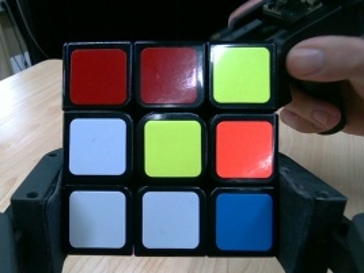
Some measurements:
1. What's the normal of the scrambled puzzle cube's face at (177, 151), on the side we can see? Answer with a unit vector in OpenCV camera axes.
(0.15, -0.07, -0.99)
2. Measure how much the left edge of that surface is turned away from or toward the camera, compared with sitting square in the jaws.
1 degree away
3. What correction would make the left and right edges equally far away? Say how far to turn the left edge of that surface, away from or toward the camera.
turn it 8 degrees away from the camera
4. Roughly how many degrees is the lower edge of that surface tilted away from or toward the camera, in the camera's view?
1 degree toward
